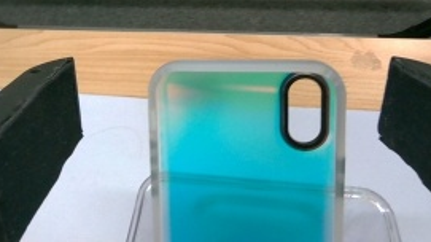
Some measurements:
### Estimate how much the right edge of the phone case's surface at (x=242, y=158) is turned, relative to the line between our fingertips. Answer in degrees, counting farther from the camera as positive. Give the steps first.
Normal (right, down, forward): x=-0.04, y=0.32, z=-0.95
Line between the fingertips: x=1.00, y=0.00, z=0.05
Result: -5

